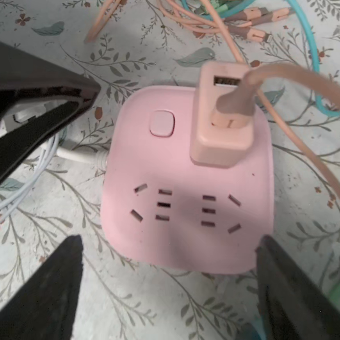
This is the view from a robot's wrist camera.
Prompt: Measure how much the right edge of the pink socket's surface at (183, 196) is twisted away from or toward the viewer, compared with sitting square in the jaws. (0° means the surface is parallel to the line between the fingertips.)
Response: 1 deg toward the viewer

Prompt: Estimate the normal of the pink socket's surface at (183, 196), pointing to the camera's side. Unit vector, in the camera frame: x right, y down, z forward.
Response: [-0.01, -0.16, -0.99]

